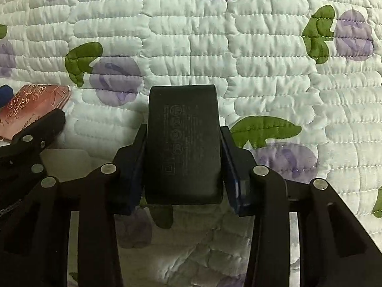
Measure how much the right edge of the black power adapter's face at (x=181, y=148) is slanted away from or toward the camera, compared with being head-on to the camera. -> toward the camera by 6 degrees
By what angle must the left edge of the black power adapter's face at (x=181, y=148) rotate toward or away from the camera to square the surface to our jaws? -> turn it toward the camera by 5 degrees
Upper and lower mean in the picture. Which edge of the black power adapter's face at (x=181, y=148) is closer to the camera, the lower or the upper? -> the lower edge
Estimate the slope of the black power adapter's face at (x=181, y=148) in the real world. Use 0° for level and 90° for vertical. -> 10 degrees
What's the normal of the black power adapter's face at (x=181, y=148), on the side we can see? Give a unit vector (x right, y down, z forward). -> [-0.06, -0.20, -0.98]
